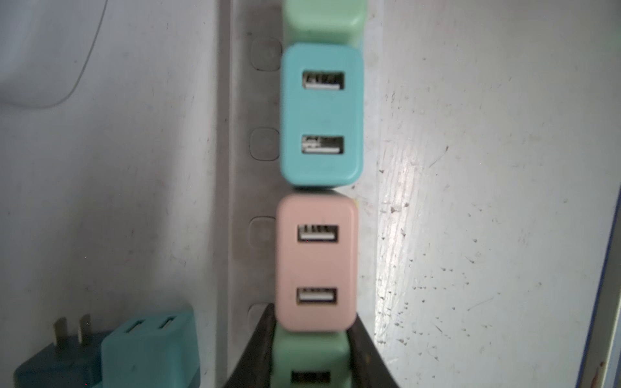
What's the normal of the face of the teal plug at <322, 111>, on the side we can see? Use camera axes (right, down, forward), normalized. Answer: (0.03, -0.04, -1.00)
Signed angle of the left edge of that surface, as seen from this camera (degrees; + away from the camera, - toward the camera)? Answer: -5
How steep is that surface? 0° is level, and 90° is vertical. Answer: 6 deg
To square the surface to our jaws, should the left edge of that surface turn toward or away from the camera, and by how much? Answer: turn it 1 deg away from the camera
